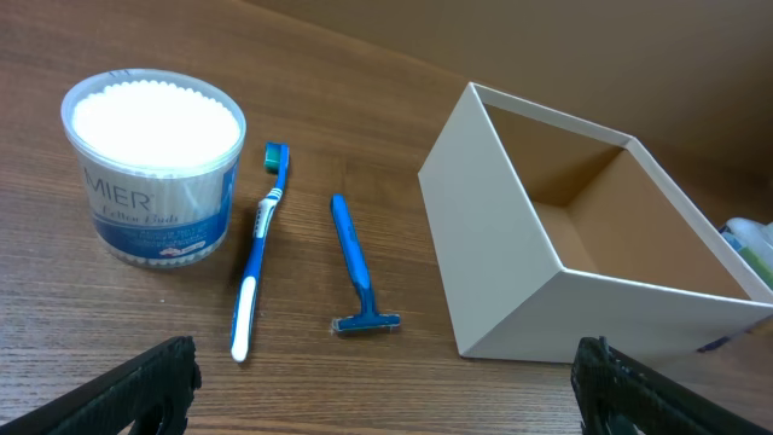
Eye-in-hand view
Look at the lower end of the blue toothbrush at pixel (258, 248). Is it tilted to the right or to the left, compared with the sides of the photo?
To the left.

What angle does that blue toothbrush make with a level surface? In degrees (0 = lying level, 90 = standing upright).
1°.

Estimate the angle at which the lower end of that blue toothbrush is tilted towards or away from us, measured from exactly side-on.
Towards us by 41°.

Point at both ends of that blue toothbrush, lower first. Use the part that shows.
(231, 361) and (284, 144)

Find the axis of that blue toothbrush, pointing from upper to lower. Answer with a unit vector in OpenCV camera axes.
(0.04, 0.72, -0.70)

